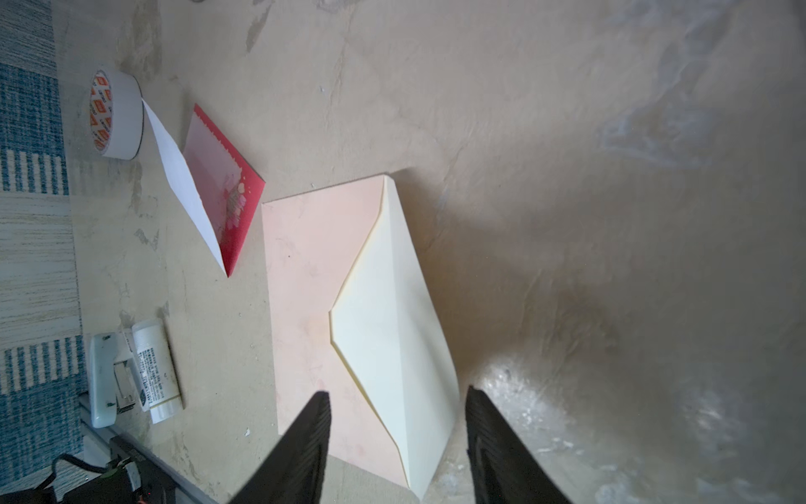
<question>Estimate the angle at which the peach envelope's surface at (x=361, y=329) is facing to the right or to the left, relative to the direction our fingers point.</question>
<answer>Left by 33 degrees.</answer>
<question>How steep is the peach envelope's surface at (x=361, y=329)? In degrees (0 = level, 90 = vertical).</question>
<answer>1 degree.</answer>
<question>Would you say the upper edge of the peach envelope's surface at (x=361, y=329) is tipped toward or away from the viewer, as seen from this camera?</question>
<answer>Toward.</answer>
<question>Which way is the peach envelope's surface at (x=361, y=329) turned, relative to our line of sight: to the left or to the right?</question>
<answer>Left.</answer>
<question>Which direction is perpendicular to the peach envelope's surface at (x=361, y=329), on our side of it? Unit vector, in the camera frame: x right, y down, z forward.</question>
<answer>x=-0.50, y=0.07, z=-0.86</answer>
